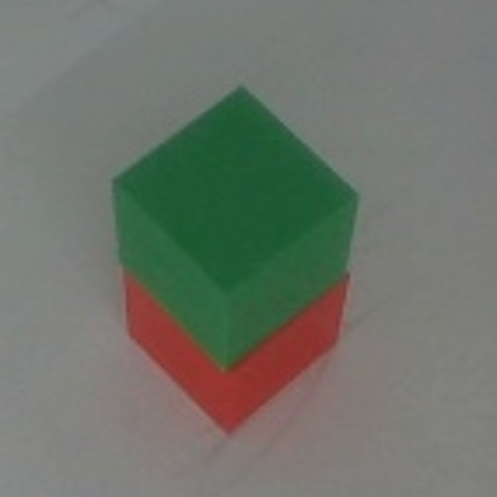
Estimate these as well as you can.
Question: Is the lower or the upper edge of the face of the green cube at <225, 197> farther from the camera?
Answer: Upper.

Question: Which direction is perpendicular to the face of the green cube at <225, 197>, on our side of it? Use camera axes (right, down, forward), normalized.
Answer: x=-0.02, y=-0.39, z=-0.92

